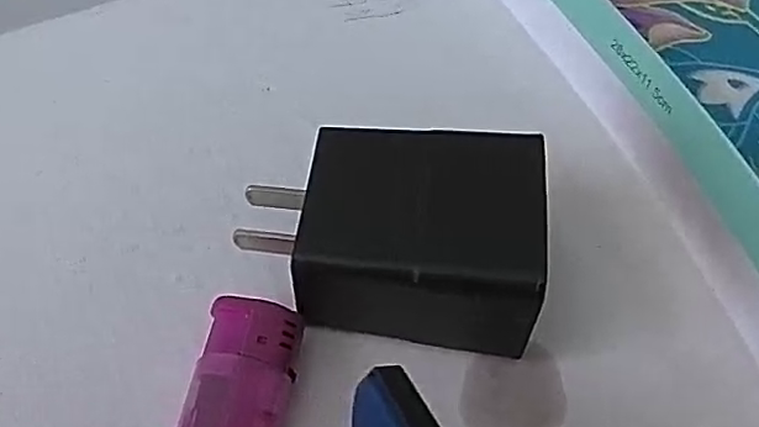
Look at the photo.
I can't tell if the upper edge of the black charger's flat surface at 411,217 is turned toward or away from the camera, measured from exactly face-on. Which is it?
Away.
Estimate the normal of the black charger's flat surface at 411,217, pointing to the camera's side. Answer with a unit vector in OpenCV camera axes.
(-0.01, -0.55, -0.83)
